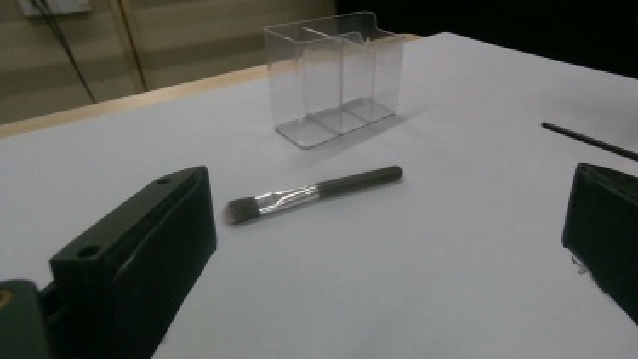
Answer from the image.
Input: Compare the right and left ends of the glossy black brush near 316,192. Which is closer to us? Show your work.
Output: Ends: left 226,214; right 401,171
Axis, right to left (right, down, forward): x=-0.95, y=0.22, z=-0.20
Result: left
